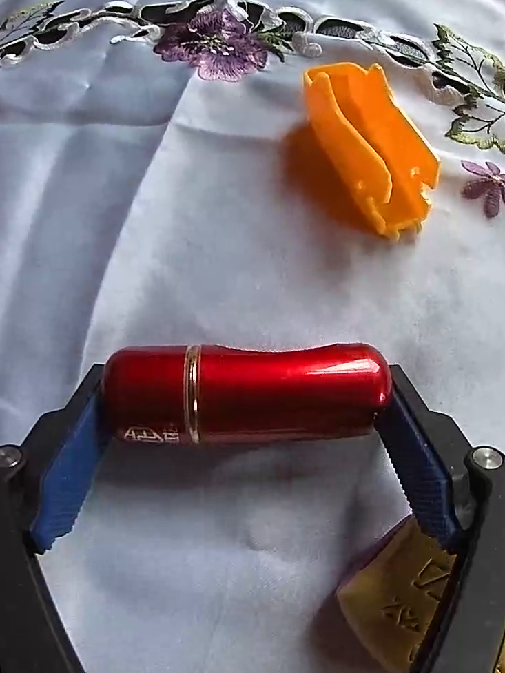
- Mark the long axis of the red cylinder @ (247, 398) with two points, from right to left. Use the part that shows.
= (391, 384) and (102, 401)
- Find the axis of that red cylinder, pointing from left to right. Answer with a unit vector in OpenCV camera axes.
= [1.00, -0.06, 0.02]
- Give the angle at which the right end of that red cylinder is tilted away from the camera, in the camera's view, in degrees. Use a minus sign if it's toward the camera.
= 0
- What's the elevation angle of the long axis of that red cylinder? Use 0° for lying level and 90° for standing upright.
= 0 deg.
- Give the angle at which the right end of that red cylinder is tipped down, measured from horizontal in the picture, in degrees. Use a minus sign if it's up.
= -3
